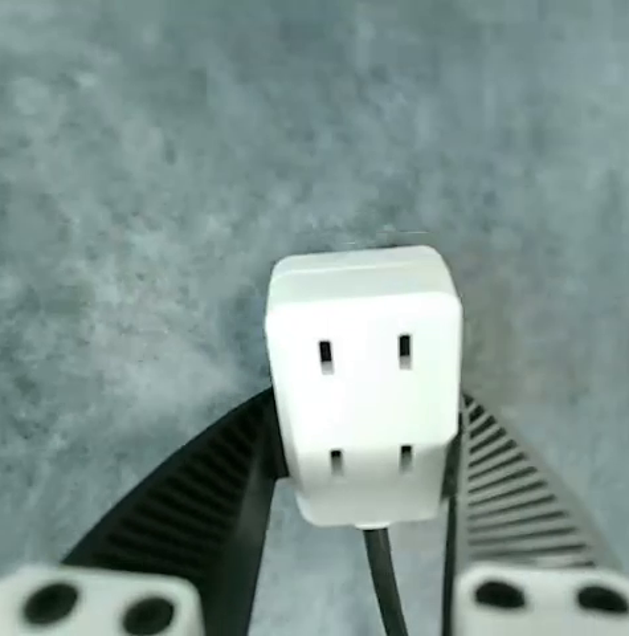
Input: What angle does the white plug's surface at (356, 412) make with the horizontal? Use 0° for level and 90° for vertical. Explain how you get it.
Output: Normal (right, down, forward): [-0.05, 0.51, -0.86]
Up: [0.05, 0.54, -0.84]
Result: 6°.
